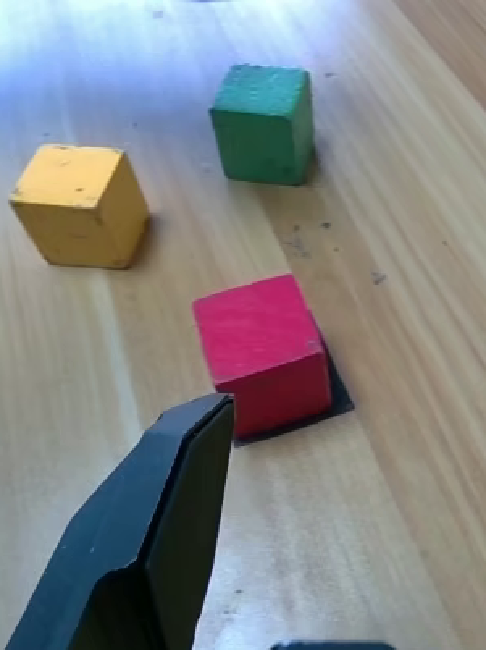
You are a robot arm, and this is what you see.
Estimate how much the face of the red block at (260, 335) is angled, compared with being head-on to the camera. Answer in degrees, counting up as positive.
38
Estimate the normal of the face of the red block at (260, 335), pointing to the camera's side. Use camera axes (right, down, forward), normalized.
x=-0.19, y=-0.62, z=-0.76
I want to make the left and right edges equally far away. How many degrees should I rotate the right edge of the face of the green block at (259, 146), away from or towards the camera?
Turn it 19 deg away from the camera
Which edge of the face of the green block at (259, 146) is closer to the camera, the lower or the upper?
The upper edge
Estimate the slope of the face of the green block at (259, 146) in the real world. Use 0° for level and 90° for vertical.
89 deg
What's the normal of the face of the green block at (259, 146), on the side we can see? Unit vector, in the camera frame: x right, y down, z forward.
x=-0.26, y=0.77, z=-0.58
